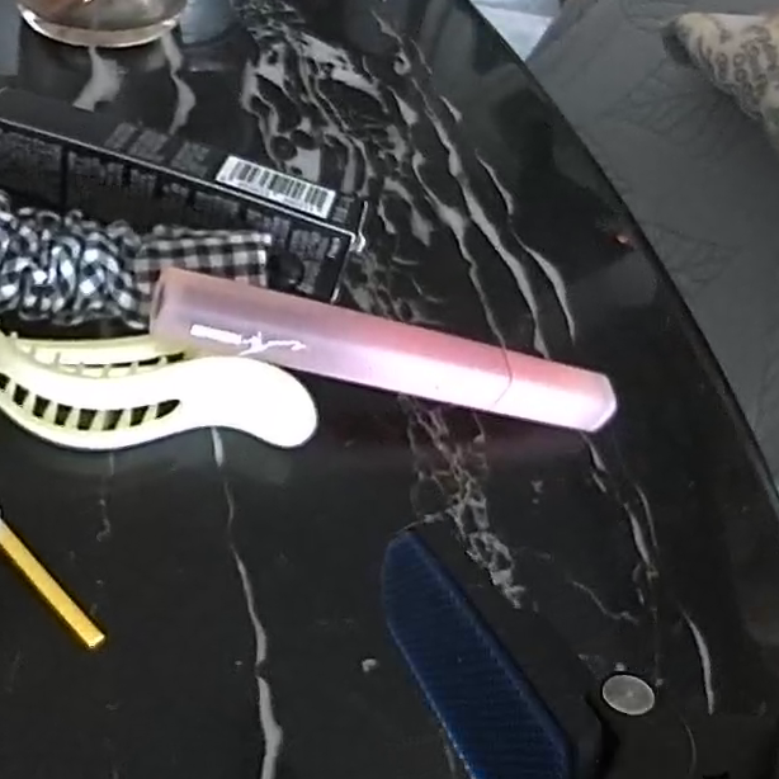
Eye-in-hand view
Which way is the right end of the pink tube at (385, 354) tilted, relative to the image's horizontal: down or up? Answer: down
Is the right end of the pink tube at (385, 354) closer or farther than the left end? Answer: farther
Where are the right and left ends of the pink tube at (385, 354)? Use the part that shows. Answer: (614, 410) and (152, 298)
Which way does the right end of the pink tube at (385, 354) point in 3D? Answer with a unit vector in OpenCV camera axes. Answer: [0.87, 0.20, 0.46]
